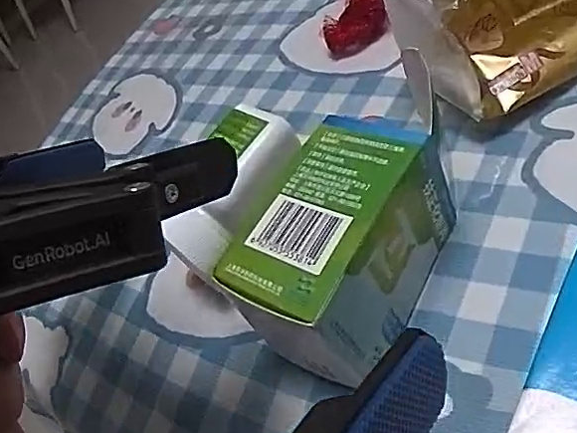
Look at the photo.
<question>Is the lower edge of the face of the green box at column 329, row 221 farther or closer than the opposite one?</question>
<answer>closer</answer>
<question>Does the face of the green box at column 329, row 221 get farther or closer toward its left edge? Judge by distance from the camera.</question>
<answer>farther</answer>
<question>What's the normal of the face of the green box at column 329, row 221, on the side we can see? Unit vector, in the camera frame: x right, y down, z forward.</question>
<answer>(-0.43, -0.62, -0.66)</answer>
